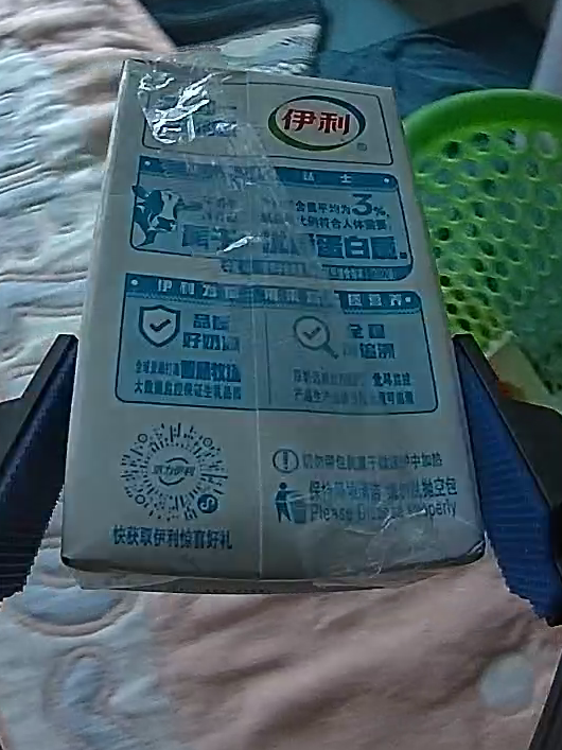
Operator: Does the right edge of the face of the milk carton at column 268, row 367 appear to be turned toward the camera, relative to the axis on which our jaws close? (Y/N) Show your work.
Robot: Normal (right, down, forward): x=0.20, y=-0.39, z=-0.90
Line between the fingertips: x=1.00, y=0.00, z=0.05
Result: N
